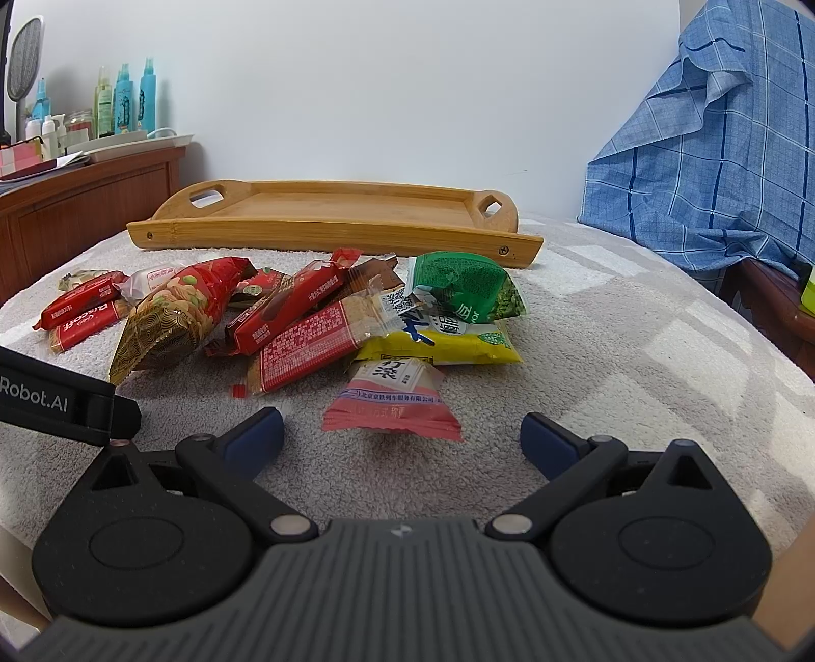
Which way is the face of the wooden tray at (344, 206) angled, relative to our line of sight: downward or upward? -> Up
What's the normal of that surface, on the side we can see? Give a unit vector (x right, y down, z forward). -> [0.08, -0.88, -0.47]
